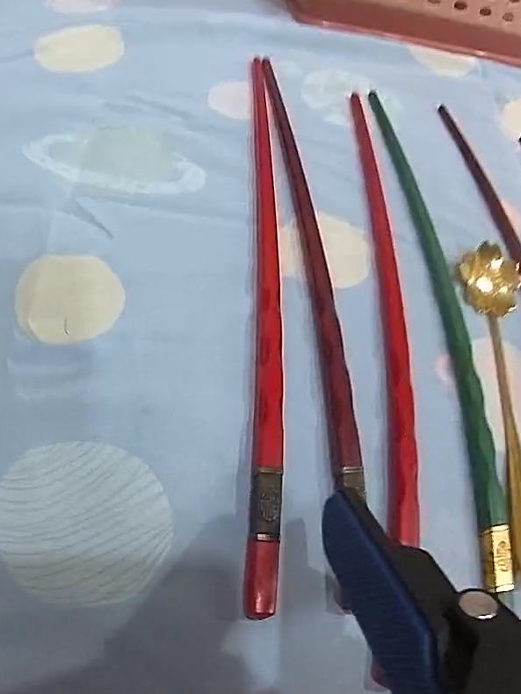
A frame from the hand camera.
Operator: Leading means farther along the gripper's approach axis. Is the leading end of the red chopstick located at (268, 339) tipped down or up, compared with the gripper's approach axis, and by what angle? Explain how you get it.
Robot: Ends: upper (255, 59); lower (258, 619)
Axis, lower to upper (right, down, forward): (0.01, -0.88, 0.48)
Fingers: (-0.22, -0.26, 0.94)
Result: up by 47 degrees
